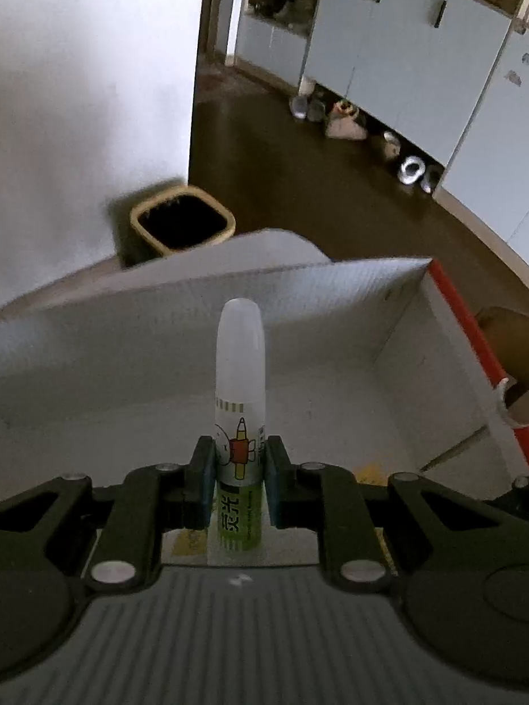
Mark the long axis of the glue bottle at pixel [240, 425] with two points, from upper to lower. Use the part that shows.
[241, 297] and [239, 552]
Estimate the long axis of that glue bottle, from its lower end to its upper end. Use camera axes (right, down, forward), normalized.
[0.01, -0.99, -0.15]
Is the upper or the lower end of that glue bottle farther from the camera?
lower
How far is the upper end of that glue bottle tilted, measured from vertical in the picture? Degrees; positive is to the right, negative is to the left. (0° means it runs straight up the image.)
0
